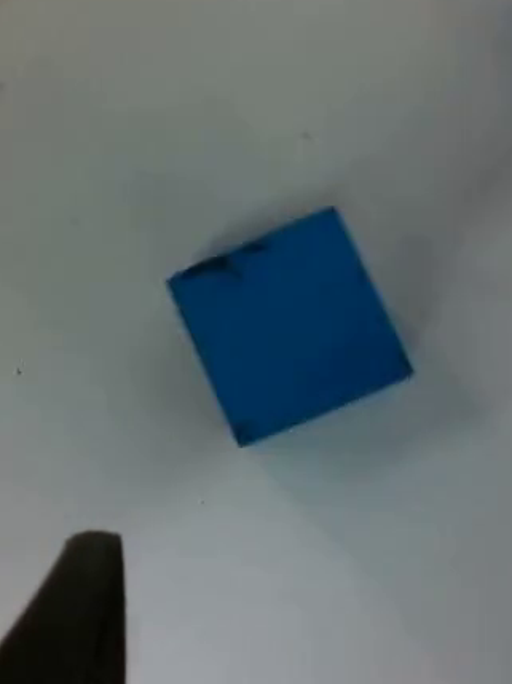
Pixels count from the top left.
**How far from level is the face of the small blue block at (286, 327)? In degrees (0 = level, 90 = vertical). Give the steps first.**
Normal (right, down, forward): (0.00, -0.10, -1.00)
Up: (0.00, -0.10, -1.00)
Result: 0°.

